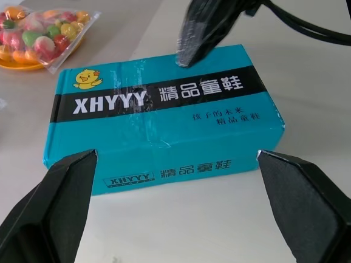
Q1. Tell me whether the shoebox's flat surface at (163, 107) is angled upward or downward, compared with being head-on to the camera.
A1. Up

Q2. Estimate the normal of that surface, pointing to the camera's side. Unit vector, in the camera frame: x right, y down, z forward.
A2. x=-0.03, y=-0.59, z=-0.81

